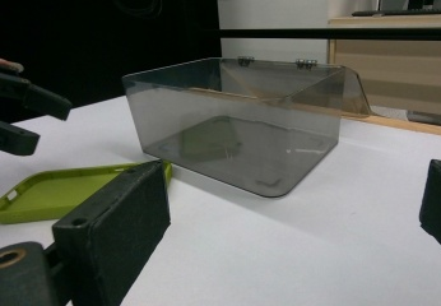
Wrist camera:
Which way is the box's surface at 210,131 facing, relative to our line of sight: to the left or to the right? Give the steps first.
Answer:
Normal (right, down, forward): (-0.67, 0.39, -0.63)
Result: To the left
